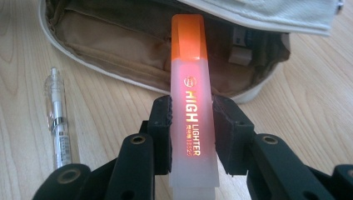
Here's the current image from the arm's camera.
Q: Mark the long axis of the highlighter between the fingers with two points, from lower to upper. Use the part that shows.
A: <196, 198> and <187, 13>
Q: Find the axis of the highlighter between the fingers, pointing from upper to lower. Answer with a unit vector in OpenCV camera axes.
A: [0.01, 0.94, -0.35]
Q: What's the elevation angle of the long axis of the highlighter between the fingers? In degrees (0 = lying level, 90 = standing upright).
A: 3°
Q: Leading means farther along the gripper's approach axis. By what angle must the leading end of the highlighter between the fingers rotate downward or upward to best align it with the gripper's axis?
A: turn it 52° downward
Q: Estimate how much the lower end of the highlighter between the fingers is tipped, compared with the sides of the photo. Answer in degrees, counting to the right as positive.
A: 3
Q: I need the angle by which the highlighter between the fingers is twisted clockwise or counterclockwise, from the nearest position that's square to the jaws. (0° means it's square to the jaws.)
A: 1° counterclockwise
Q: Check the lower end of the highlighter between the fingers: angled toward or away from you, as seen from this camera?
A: toward me
